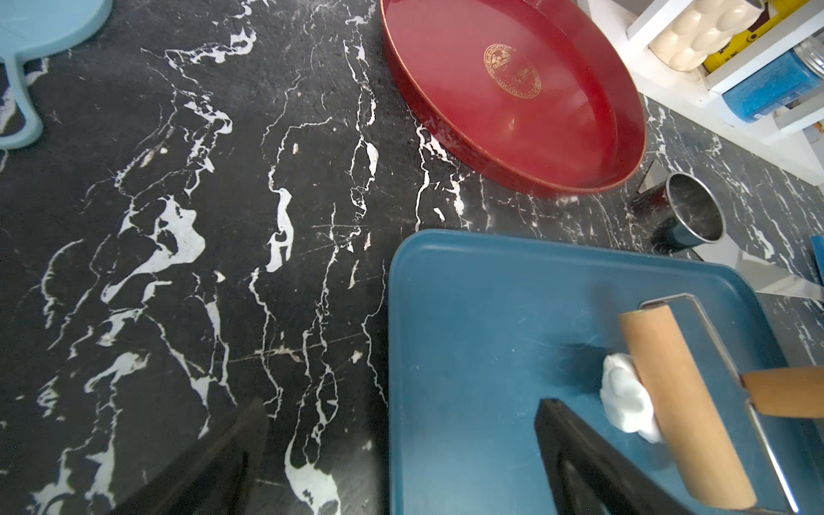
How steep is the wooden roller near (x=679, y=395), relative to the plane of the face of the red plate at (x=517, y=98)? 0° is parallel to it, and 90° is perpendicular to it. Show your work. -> Ends: upper (x=641, y=310); lower (x=730, y=509)
Axis, lower to upper (right, down, forward): (-0.20, -0.93, 0.32)
Other normal: (0.33, -0.33, -0.88)
Result: 2°
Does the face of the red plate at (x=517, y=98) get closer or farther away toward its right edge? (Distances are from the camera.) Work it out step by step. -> Normal (right, down, forward): (0.33, -0.33, -0.88)
Result: farther away
